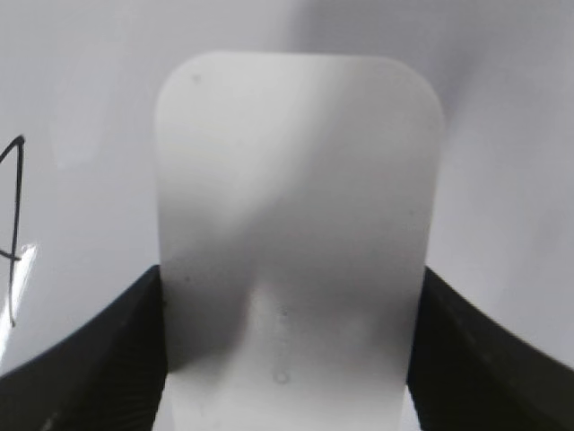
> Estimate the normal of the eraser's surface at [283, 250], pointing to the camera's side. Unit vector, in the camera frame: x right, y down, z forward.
x=-0.08, y=0.32, z=-0.94
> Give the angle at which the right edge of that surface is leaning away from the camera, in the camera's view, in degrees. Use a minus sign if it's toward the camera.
-5
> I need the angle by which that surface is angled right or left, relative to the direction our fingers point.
Left by 6 deg
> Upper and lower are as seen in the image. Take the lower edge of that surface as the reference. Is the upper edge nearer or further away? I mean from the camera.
Nearer
